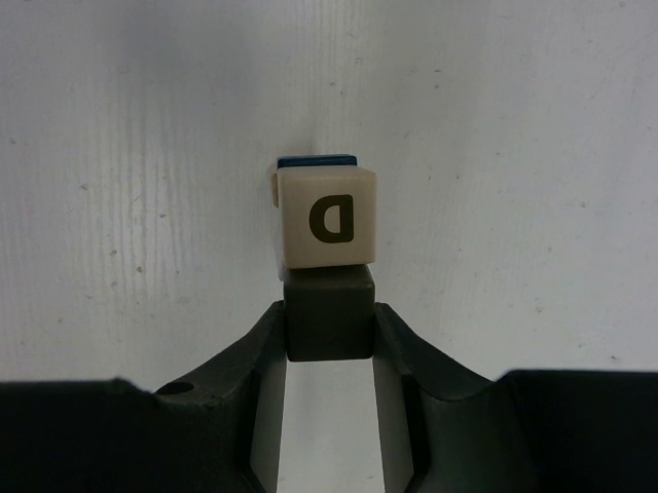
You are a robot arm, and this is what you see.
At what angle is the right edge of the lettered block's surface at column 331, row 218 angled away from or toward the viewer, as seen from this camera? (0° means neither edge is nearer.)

Away by 8 deg.

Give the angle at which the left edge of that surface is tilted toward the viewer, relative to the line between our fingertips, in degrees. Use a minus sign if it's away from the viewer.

9

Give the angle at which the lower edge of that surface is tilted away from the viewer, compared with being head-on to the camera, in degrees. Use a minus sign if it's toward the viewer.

7

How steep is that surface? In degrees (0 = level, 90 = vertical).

3 deg.

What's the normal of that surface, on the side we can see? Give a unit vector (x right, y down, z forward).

(0.14, 0.18, -0.97)

